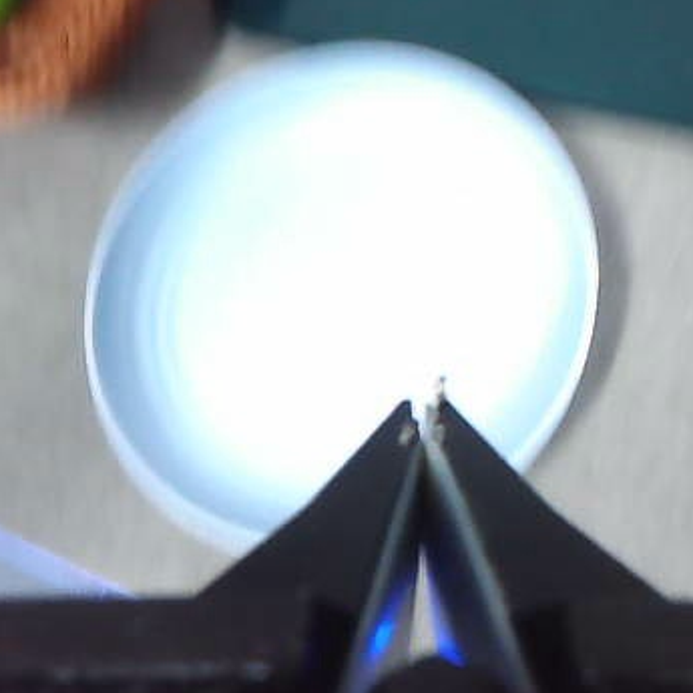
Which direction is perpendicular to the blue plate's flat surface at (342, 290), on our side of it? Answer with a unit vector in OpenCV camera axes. [-0.28, -0.22, -0.94]
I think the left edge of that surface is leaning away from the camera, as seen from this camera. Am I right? Yes.
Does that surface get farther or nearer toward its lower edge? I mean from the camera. Nearer.
